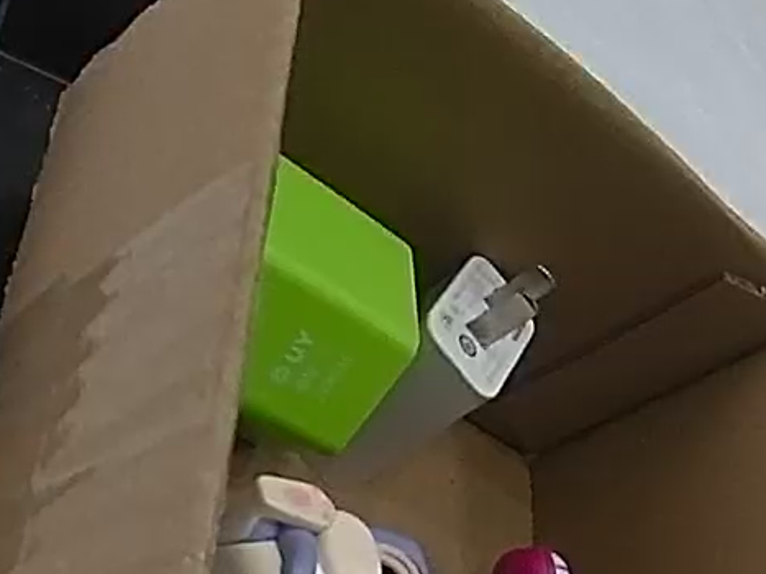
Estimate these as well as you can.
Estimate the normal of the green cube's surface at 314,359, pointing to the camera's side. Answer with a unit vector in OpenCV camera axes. (0.34, 0.51, -0.79)
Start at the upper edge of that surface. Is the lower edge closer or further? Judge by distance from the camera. Further.
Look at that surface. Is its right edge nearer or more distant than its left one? More distant.
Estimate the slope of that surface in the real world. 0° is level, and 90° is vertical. 62°.
